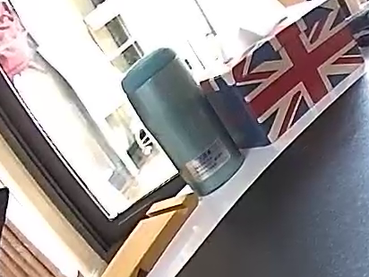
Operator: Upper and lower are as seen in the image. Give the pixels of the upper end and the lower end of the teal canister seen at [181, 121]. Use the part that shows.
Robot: [139, 59] and [225, 182]
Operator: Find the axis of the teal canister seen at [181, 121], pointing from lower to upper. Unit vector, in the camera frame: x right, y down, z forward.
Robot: (-0.61, -0.77, -0.20)
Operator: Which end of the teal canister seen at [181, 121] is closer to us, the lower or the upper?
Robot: upper
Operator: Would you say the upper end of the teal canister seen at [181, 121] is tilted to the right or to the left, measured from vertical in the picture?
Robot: left
